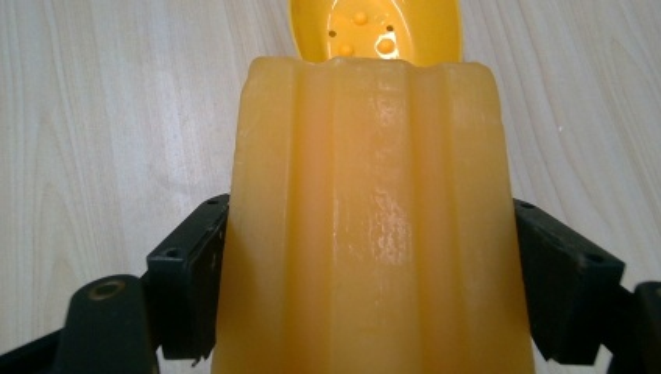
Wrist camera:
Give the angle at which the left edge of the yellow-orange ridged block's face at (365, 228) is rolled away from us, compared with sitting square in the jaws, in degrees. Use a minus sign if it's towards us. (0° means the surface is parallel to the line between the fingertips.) 0
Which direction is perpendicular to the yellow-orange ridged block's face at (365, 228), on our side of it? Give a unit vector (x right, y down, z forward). [0.01, -0.22, -0.97]
